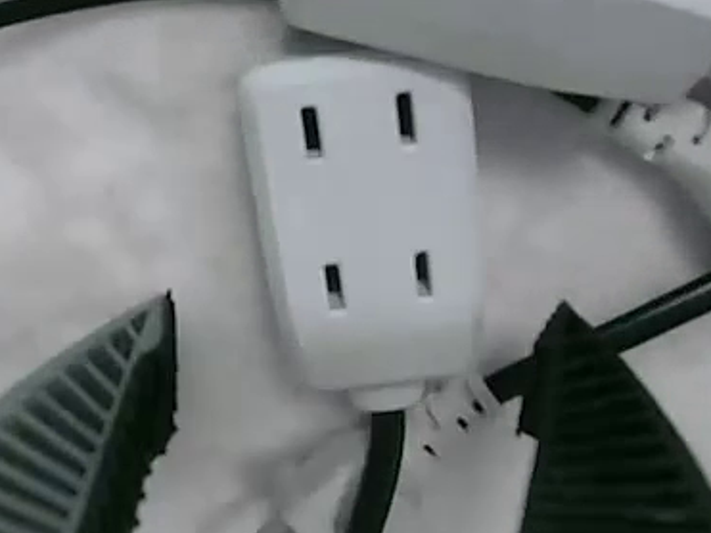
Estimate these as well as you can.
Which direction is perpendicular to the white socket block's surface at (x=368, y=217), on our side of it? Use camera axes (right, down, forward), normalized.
x=0.10, y=0.51, z=-0.86
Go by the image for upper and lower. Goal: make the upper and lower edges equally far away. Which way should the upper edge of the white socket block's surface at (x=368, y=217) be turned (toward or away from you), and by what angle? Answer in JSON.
{"turn": "away", "degrees": 28}
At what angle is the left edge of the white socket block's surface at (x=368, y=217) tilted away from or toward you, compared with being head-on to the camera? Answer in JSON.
{"direction": "toward", "degrees": 7}
